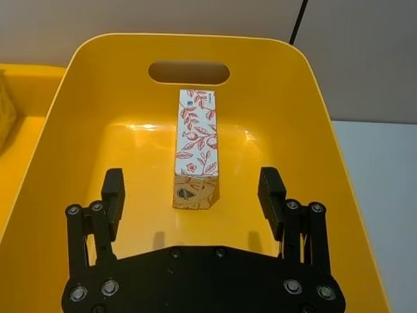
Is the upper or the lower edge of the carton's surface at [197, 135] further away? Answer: The upper edge
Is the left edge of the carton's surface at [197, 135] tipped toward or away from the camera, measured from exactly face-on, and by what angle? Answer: Toward the camera by 4 degrees
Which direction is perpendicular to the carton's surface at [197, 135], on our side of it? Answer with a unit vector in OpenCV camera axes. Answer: x=0.09, y=-0.55, z=-0.83
